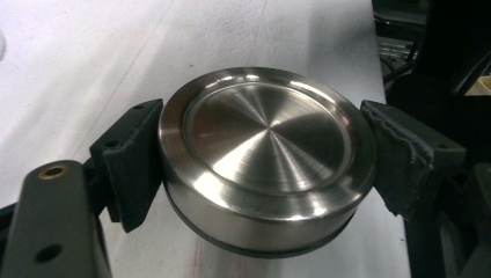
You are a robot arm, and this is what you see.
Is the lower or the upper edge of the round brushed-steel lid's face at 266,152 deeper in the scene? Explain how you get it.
Normal (right, down, forward): (0.07, -0.62, -0.78)
Result: Upper
